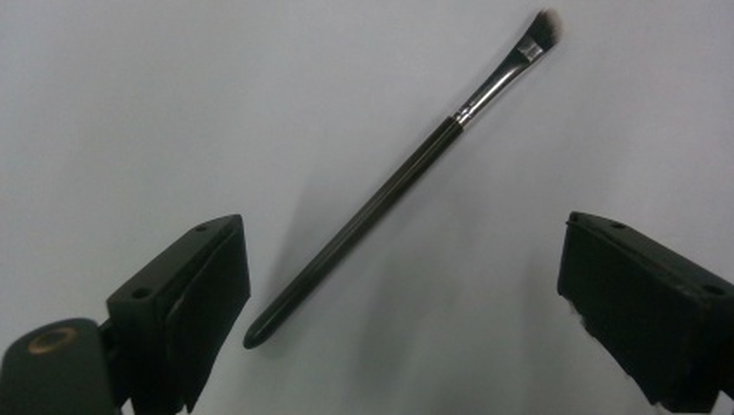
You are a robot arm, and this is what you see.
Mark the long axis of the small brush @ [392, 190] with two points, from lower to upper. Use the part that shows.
[243, 345] and [555, 20]

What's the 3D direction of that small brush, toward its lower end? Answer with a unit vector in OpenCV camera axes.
[-0.69, 0.72, -0.04]

